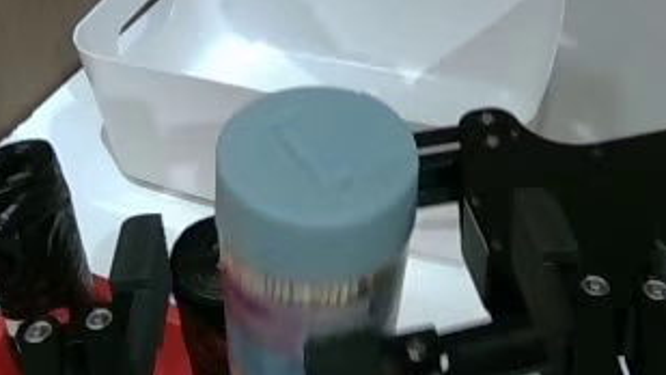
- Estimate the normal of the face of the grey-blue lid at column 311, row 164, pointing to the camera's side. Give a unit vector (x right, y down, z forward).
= x=0.02, y=-0.67, z=-0.74
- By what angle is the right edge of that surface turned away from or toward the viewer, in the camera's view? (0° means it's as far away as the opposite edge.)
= 0°.
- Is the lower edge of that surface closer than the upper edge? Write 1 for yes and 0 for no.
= 1
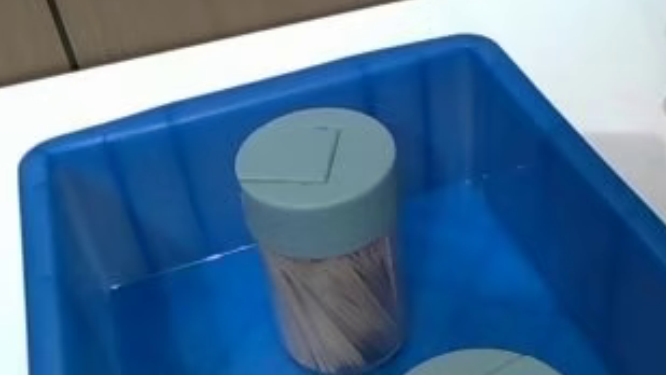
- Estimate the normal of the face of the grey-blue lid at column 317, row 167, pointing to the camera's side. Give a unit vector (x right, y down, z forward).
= x=-0.06, y=-0.76, z=-0.65
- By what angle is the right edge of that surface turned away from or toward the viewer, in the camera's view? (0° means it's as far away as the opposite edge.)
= Toward by 6°.
